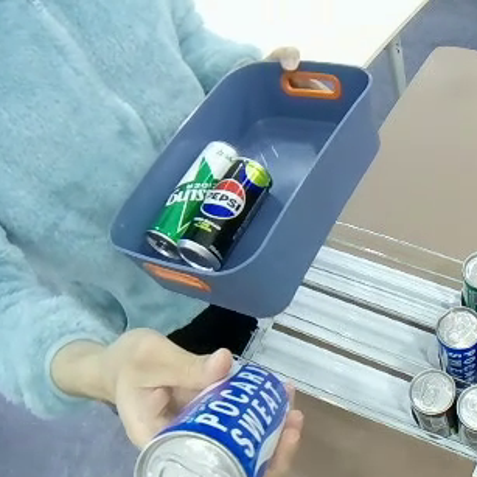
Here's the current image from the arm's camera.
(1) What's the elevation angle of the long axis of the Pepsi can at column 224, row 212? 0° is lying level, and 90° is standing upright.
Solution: 2°
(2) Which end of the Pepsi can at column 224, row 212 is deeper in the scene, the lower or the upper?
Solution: the upper end
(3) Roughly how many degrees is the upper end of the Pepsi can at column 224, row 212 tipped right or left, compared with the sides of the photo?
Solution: right by 32°
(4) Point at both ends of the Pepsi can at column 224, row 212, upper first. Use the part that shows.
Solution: column 257, row 161 and column 192, row 265
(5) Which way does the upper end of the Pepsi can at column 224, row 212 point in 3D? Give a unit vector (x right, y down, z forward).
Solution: (0.46, -0.79, 0.40)
